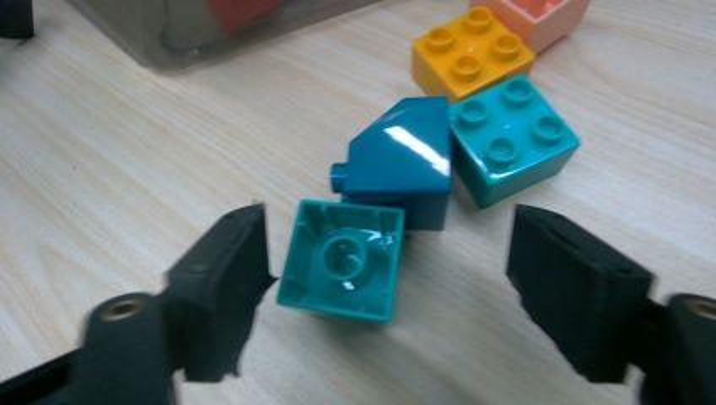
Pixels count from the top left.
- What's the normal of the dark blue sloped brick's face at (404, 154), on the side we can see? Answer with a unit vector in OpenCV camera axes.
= [-0.16, -0.38, -0.91]
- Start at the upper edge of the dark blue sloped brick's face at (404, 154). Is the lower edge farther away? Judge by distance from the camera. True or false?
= false
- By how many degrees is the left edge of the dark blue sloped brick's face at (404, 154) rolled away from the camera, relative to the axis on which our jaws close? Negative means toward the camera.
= 10
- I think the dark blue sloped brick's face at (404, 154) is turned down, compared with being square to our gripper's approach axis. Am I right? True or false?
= false
